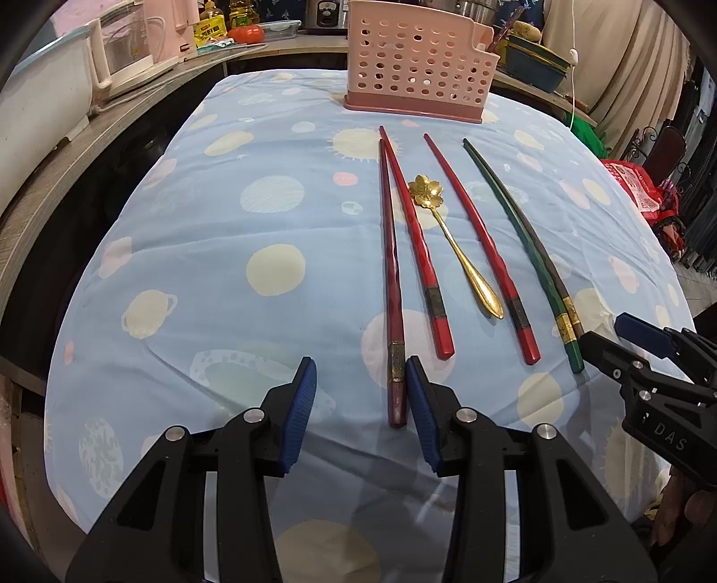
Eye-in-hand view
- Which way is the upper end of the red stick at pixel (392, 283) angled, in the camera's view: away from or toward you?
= Away
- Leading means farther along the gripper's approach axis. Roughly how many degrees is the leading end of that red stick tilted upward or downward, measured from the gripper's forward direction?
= Up by 43°
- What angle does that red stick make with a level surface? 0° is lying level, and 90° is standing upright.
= 0°
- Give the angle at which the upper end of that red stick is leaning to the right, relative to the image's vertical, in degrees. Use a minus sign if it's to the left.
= -3
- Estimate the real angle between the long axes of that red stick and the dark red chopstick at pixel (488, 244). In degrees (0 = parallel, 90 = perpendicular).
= 8°
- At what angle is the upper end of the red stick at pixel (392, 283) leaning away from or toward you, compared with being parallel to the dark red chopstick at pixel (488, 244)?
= Away by 2°
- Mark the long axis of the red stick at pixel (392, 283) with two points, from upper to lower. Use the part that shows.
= (380, 139) and (397, 427)
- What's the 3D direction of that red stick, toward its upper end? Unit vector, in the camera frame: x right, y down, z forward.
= x=0.02, y=-0.85, z=0.53
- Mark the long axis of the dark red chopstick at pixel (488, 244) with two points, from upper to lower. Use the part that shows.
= (424, 134) and (534, 363)
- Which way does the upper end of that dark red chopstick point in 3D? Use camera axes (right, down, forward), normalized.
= x=-0.12, y=-0.85, z=0.52
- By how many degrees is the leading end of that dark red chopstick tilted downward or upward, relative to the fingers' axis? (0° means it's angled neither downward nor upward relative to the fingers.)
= Up by 43°
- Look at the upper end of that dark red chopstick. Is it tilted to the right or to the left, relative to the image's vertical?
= Left
